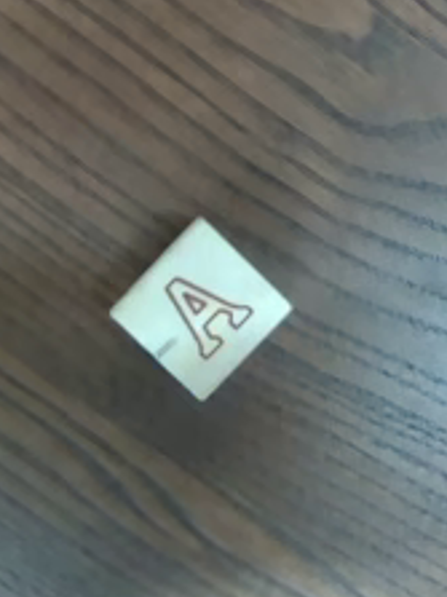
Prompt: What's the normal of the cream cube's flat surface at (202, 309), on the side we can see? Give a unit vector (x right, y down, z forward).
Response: (-0.01, 0.04, -1.00)

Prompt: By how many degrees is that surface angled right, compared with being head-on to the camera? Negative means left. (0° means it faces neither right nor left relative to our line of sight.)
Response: -2

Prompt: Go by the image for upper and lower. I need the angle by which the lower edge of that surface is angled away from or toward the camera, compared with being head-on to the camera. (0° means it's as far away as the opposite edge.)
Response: 3° away

